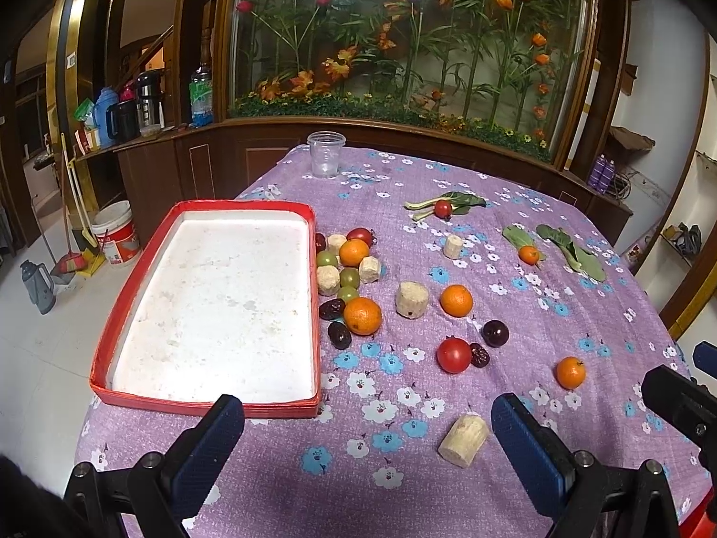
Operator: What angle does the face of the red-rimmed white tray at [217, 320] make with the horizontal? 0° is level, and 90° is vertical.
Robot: 3°
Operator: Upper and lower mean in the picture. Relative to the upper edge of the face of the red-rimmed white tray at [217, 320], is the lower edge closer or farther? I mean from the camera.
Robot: closer
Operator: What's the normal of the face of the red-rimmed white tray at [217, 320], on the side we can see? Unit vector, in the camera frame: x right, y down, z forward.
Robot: x=0.17, y=-0.77, z=-0.62
